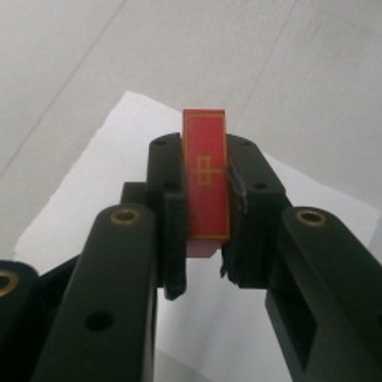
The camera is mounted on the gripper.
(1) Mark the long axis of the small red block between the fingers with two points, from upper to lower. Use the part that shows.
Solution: (x=203, y=109) and (x=210, y=257)
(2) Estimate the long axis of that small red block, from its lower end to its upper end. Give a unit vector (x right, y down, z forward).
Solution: (-0.04, -0.98, 0.21)
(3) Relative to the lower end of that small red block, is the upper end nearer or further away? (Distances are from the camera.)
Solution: Further away.
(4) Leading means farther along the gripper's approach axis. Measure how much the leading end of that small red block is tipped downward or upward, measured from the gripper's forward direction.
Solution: Upward by 62 degrees.
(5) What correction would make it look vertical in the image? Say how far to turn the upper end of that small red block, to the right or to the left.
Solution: Turn it to the right by 3 degrees.
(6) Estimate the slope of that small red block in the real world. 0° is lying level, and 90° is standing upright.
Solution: 8 degrees.
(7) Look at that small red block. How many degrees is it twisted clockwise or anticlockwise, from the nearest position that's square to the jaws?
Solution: Anticlockwise by 2 degrees.
